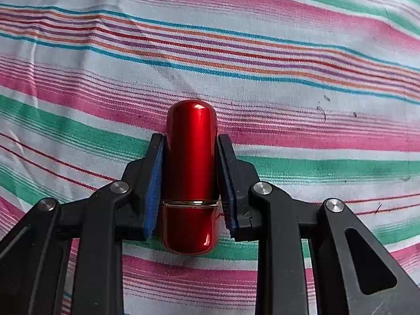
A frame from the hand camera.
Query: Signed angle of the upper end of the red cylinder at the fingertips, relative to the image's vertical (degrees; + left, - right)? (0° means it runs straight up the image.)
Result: -1
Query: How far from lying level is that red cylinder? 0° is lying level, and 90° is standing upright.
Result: 1°
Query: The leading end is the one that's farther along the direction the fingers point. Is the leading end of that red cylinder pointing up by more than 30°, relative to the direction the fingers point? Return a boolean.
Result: True
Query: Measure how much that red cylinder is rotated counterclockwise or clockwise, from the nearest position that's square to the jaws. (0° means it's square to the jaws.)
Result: 1° clockwise
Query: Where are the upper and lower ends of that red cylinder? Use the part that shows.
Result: (191,100) and (189,254)
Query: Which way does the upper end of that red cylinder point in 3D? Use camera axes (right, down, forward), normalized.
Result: (-0.01, -0.99, 0.12)
